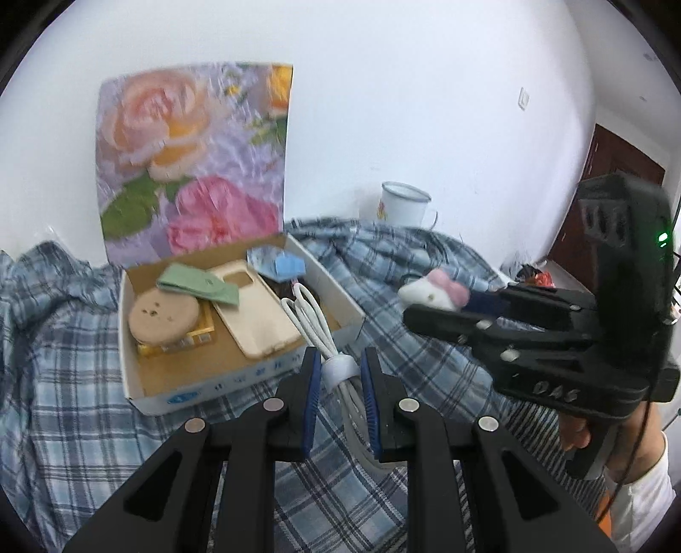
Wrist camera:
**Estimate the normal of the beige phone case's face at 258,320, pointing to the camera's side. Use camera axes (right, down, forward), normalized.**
[0.17, -0.78, -0.60]

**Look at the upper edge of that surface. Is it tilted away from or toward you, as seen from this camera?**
Away from me.

